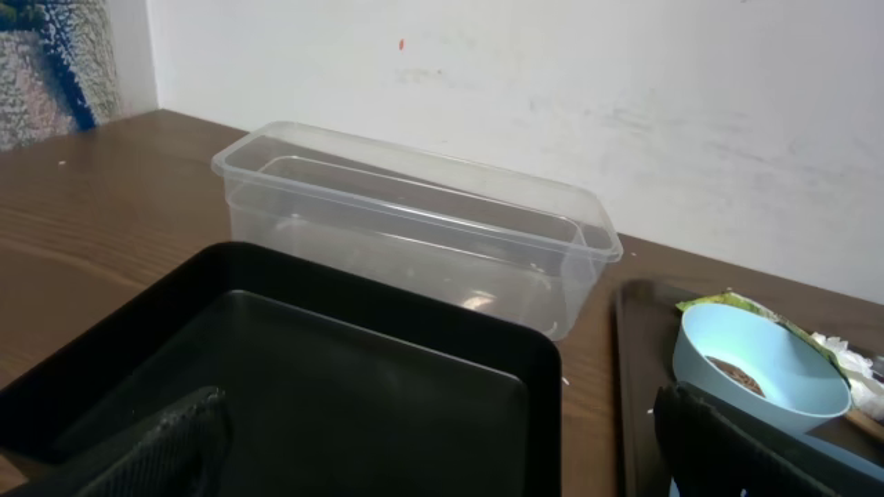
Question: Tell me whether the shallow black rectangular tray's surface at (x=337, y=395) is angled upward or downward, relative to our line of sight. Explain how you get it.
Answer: Normal (right, down, forward): (0.18, -0.83, -0.53)
Result: Up.

